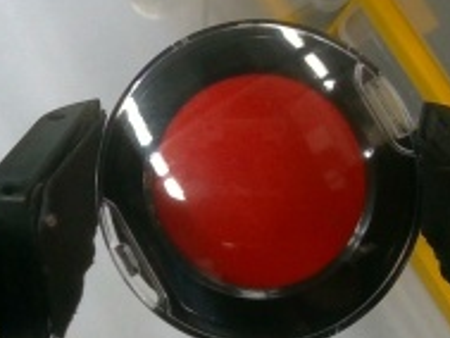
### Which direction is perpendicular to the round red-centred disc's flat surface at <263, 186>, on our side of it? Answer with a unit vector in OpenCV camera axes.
[0.03, 0.03, -1.00]

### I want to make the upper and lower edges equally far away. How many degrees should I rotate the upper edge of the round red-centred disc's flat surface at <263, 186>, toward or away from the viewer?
turn it 4° away from the viewer

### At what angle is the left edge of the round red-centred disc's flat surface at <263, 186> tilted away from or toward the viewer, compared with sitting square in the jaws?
1° away

